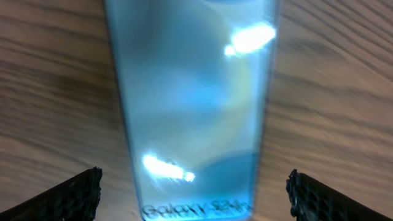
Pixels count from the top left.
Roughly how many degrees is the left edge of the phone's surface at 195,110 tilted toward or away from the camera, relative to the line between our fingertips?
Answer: toward the camera by 3 deg
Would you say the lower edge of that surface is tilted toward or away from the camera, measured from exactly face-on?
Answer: away from the camera
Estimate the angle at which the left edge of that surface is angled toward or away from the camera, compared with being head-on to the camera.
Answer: toward the camera by 2 deg
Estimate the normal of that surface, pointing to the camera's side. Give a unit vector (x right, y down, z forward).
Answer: x=0.04, y=0.34, z=-0.94
